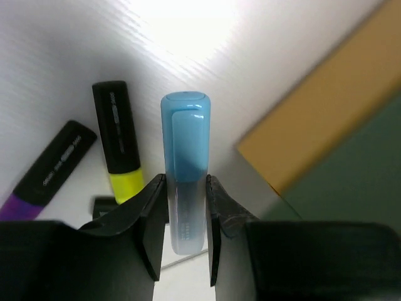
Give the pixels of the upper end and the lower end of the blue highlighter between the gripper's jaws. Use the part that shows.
[184, 91] and [188, 254]
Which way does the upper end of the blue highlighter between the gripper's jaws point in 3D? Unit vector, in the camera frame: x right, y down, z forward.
(0.02, -0.82, -0.57)
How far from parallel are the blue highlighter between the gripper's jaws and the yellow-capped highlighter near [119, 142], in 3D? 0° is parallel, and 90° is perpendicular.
7 deg
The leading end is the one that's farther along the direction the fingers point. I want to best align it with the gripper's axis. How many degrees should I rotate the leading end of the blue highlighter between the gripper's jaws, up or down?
Turn it down by 74 deg
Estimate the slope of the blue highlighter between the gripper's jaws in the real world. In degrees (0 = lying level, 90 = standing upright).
4 deg
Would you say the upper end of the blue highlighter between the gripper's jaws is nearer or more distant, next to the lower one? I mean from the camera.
Nearer
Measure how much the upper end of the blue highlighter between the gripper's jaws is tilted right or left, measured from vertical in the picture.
Left by 1 deg
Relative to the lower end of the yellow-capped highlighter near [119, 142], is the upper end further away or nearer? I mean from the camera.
Nearer
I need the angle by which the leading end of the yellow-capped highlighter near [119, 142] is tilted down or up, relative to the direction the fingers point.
Up by 67 deg
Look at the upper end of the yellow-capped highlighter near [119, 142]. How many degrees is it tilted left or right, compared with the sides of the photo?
Left by 10 deg
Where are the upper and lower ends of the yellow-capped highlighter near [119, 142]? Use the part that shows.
[109, 81] and [130, 201]
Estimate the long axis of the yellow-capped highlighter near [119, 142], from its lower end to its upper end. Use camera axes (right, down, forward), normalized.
(-0.01, -0.89, -0.46)
